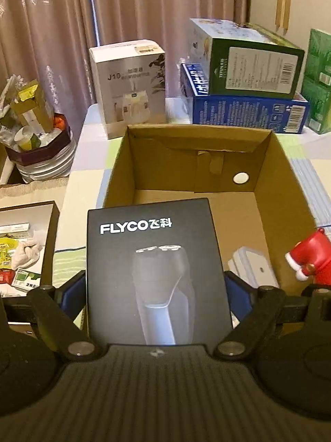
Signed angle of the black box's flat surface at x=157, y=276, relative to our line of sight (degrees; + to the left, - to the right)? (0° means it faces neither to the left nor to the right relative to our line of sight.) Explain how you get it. Normal (right, down, forward): [0.00, -0.45, -0.89]
Result: 1
